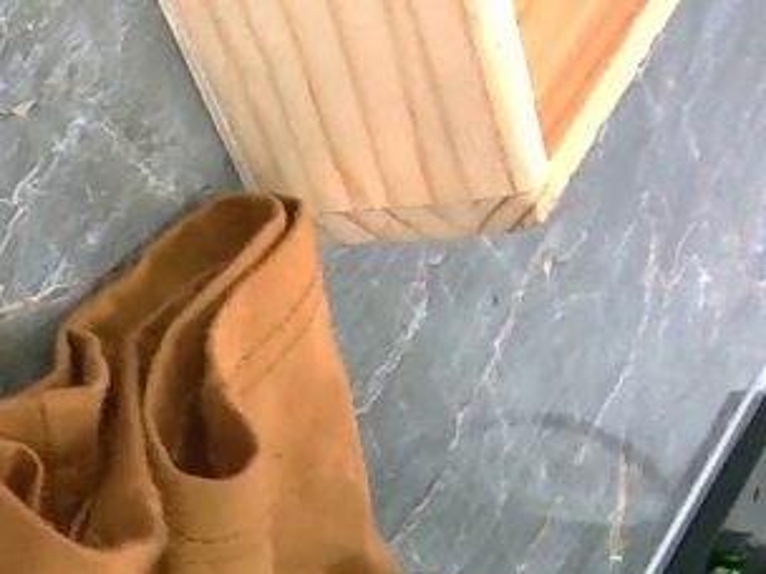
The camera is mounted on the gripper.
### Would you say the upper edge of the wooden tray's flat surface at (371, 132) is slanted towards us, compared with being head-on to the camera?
Yes

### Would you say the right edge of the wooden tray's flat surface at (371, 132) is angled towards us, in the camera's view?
Yes

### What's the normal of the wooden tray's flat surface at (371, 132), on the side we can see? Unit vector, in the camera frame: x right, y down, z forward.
(-0.39, 0.65, -0.65)

